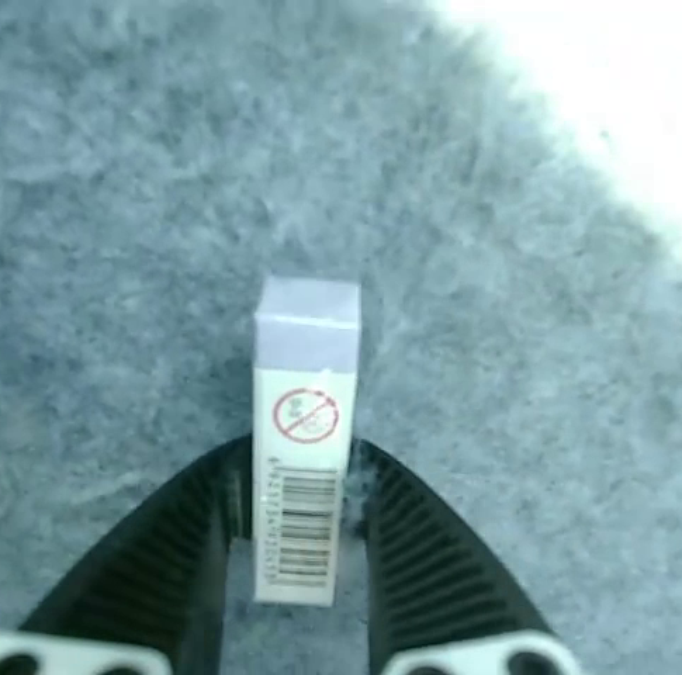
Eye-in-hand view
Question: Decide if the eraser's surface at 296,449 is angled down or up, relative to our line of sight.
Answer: Down.

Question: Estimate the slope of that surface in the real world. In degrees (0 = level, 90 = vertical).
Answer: 4°.

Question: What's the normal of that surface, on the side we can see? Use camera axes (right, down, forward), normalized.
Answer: (-0.02, 0.50, -0.87)

